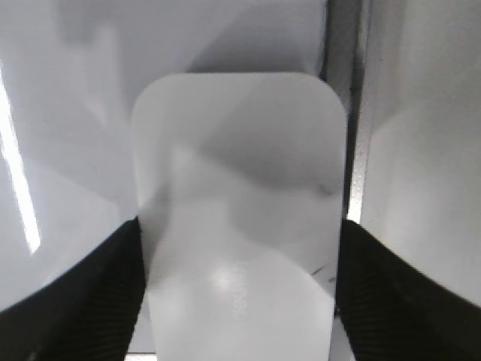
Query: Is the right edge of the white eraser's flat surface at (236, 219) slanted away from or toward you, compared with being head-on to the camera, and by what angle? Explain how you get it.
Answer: Normal (right, down, forward): (-0.03, 0.35, -0.94)
Result: 2 deg toward
